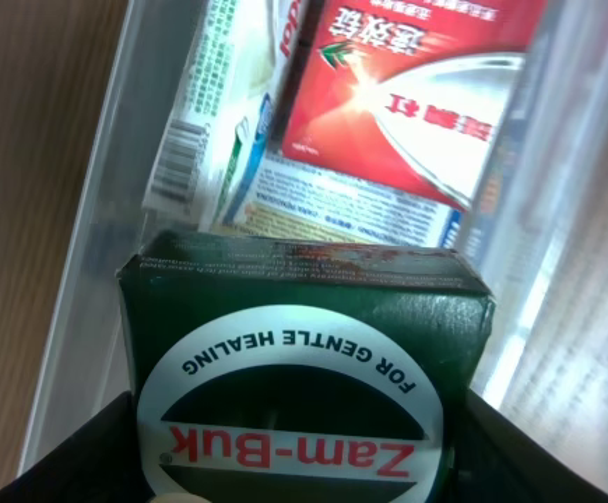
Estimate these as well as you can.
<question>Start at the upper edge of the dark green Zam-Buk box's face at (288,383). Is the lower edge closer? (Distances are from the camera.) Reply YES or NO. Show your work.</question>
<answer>Normal (right, down, forward): (0.02, 0.28, -0.96)
Result: NO</answer>
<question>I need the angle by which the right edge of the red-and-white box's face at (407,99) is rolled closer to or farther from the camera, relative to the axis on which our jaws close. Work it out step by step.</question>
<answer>Normal (right, down, forward): (-0.09, 0.23, -0.97)
Line between the fingertips: (1.00, 0.01, 0.05)
Result: closer by 8 degrees</answer>
